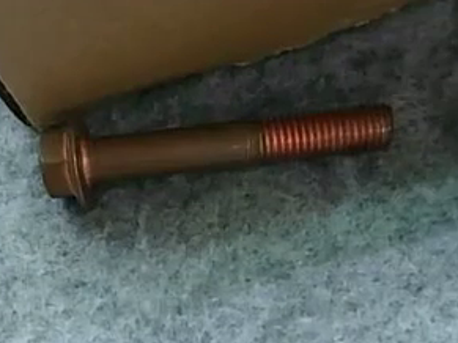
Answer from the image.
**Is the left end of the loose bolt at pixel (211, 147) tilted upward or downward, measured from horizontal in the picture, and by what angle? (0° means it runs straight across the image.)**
down by 7°

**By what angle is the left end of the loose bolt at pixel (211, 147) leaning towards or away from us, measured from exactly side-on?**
towards by 1°

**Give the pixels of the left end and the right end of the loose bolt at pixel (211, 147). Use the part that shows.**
(40, 168) and (392, 125)

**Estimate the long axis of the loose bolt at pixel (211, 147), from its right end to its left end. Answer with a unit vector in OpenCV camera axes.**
(-0.99, 0.10, -0.03)

